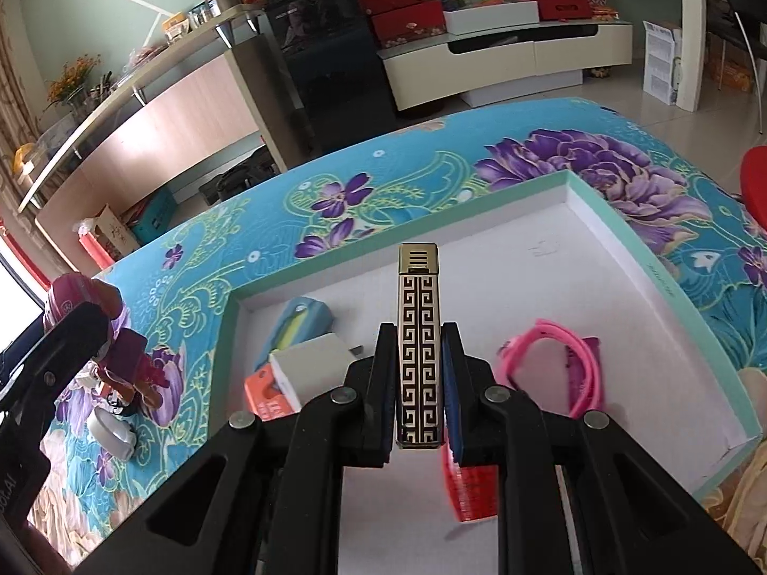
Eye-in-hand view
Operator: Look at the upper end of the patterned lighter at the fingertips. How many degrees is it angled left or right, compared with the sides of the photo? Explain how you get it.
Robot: Ends: upper (417,242); lower (421,449)
Result: Left by 1 degree
